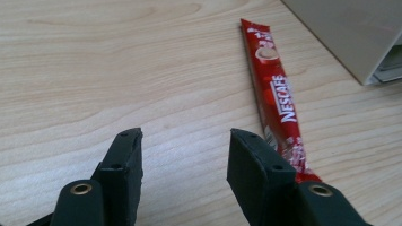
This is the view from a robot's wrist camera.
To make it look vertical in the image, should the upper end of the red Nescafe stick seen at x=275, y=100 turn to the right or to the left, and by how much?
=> turn it right by 17°
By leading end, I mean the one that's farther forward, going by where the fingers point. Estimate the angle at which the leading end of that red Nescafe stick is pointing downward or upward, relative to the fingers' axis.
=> up by 38°
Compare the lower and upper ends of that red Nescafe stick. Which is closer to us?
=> lower
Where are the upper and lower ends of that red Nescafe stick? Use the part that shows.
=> x=250, y=15 and x=301, y=184
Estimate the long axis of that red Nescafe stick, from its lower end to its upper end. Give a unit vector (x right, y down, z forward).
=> x=-0.05, y=-0.77, z=0.64
